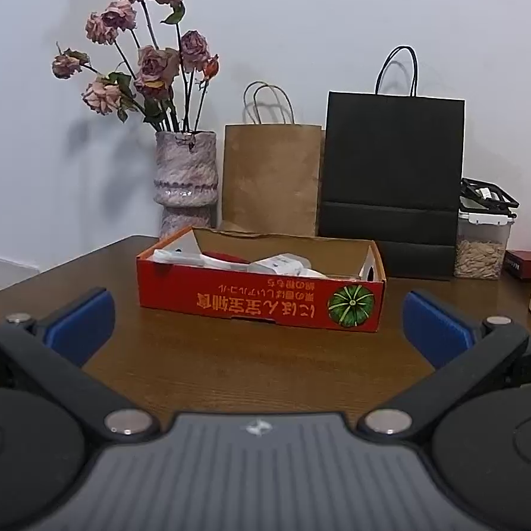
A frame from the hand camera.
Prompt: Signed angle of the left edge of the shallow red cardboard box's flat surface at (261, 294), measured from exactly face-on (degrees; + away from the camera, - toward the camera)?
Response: 11

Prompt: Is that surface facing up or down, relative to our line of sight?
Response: Down.

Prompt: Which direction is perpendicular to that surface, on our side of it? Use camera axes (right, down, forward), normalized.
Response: (-0.16, 0.33, -0.93)

